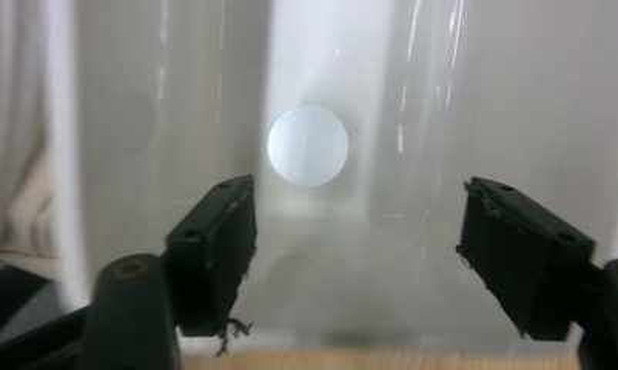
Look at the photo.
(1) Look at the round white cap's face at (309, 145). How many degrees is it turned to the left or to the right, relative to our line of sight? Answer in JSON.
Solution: {"direction": "right", "degrees": 1}
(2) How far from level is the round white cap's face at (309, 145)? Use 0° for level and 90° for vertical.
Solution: 6°
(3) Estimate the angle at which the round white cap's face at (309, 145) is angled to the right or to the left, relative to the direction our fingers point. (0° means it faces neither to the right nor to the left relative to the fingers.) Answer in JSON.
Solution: {"direction": "right", "degrees": 4}
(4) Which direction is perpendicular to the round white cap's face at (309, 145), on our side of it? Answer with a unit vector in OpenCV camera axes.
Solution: [0.02, 0.07, -1.00]
